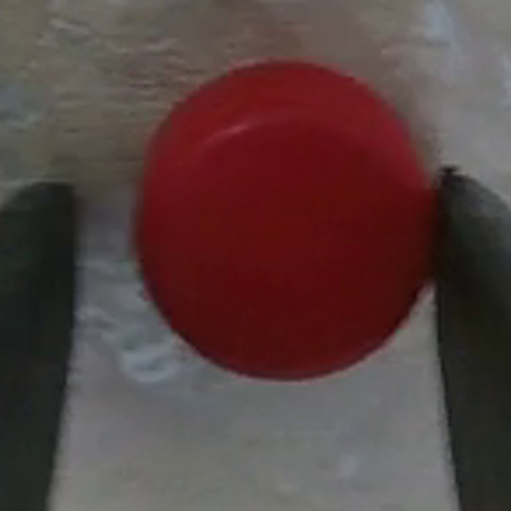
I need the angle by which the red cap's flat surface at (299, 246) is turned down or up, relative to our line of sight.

25 deg down.

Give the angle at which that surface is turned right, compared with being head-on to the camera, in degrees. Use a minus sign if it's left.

6

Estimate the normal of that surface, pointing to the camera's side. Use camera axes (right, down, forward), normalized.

(0.07, 0.42, -0.90)

